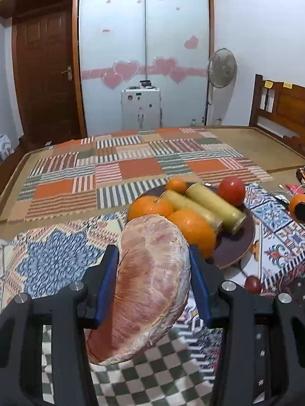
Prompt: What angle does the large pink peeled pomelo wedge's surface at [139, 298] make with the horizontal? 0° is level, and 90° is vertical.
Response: 21°

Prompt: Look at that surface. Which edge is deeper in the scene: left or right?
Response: the left edge

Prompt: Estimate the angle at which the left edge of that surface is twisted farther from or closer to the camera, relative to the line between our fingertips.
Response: 20° farther from the camera

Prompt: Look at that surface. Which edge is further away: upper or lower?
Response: the upper edge

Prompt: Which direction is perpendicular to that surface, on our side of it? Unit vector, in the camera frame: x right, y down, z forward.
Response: x=-0.33, y=-0.66, z=-0.68

